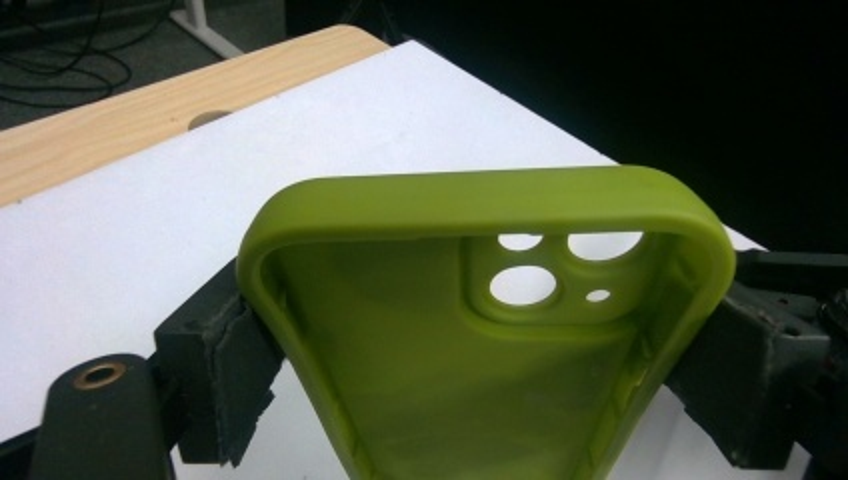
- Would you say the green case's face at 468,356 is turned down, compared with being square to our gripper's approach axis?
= yes
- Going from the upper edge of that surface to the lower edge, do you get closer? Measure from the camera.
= no
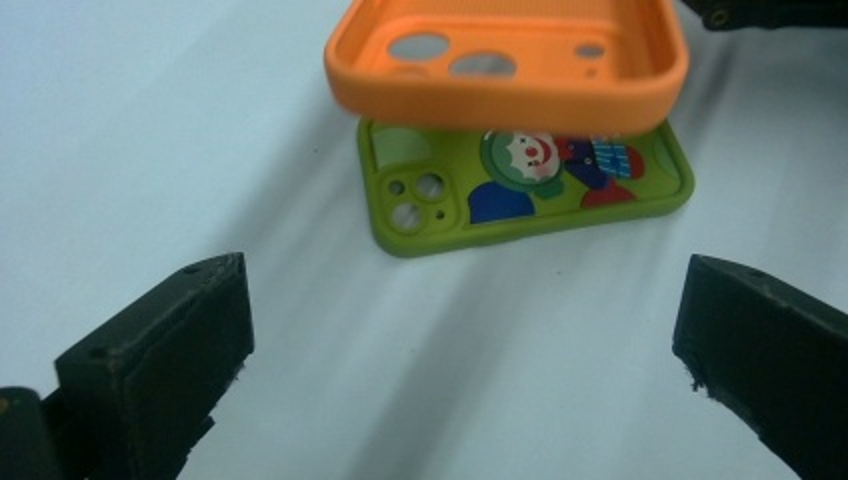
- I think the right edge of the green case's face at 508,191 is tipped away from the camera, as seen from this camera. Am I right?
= yes
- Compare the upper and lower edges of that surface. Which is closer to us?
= the lower edge
